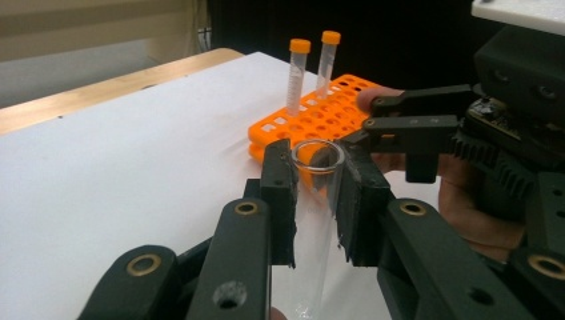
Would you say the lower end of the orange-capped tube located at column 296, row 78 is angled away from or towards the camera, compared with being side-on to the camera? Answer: Away from the camera.
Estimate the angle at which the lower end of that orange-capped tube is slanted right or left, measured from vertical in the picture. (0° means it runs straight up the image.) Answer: 7 degrees left.
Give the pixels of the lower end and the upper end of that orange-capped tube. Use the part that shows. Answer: column 291, row 115 and column 301, row 39
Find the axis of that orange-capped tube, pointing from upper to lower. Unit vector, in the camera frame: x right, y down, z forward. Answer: (-0.10, 0.86, 0.50)
